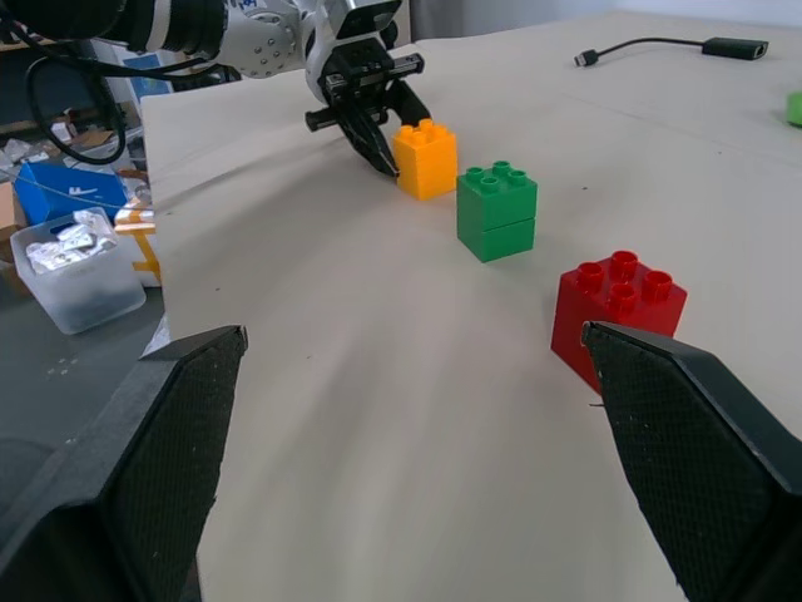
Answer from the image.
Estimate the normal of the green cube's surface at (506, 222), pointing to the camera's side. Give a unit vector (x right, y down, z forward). x=0.32, y=0.53, z=-0.79
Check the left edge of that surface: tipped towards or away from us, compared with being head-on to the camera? towards us
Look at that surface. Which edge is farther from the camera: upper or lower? the lower edge
